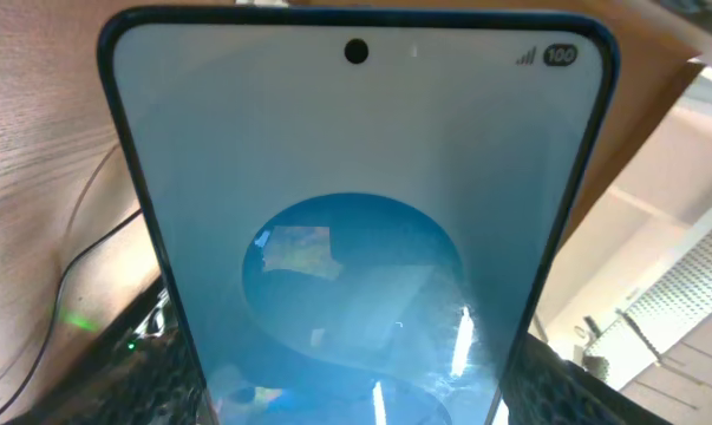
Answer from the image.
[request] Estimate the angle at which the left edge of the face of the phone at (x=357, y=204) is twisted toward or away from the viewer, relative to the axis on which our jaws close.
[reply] 0 degrees.
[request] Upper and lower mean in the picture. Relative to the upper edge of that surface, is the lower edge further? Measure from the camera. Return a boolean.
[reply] True
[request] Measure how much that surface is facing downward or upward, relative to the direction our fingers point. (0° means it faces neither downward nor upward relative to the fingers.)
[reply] 2 degrees down.
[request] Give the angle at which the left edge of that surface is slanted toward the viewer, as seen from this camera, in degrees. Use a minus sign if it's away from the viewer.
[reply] 0
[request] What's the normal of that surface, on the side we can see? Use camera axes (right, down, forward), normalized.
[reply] (-0.01, 0.46, -0.89)
